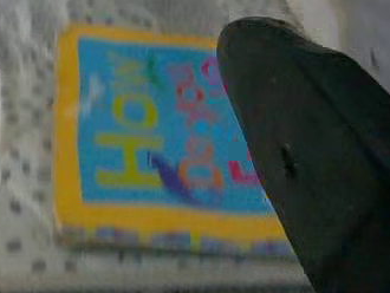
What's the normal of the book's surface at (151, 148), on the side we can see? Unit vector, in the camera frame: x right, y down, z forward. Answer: (0.28, -0.55, -0.79)
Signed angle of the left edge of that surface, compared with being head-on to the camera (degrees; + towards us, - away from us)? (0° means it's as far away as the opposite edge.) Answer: 15
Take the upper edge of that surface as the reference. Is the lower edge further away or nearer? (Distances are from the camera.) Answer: nearer
